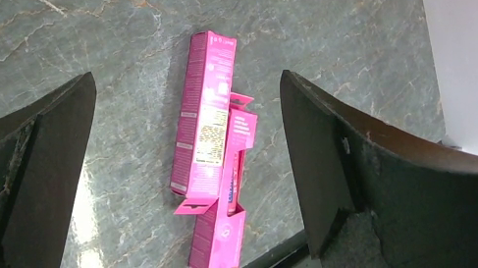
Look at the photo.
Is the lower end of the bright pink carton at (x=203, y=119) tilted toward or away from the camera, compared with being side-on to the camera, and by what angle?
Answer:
1° toward
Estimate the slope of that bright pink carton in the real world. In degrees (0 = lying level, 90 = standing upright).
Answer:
0°
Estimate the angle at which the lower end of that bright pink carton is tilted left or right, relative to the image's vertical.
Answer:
6° left
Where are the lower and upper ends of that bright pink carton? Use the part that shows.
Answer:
(x=193, y=214) and (x=213, y=32)
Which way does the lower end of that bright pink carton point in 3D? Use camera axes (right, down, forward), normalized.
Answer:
x=-0.10, y=0.99, z=0.00
